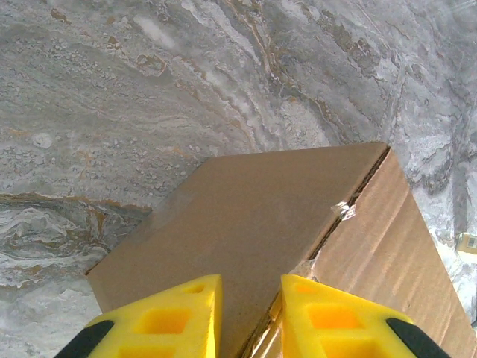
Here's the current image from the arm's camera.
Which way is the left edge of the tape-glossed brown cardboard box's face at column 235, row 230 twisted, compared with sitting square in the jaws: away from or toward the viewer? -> away
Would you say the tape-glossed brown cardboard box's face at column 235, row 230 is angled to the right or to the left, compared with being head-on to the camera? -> left
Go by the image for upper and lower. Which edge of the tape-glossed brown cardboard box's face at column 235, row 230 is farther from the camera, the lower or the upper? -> upper
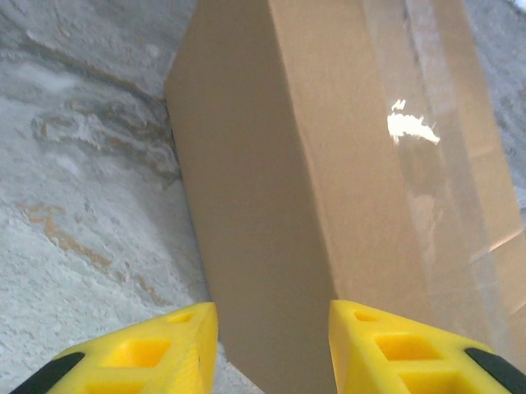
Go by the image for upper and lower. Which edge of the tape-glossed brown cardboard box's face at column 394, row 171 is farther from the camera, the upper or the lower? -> upper
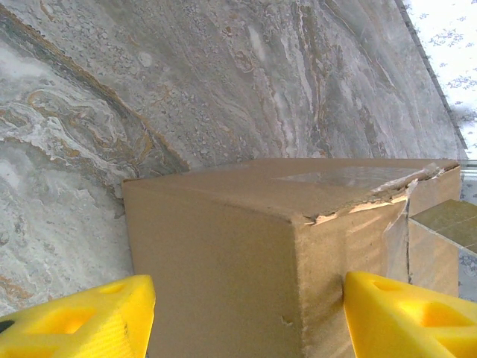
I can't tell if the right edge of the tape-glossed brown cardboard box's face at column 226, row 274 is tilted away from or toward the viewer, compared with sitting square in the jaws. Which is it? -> toward
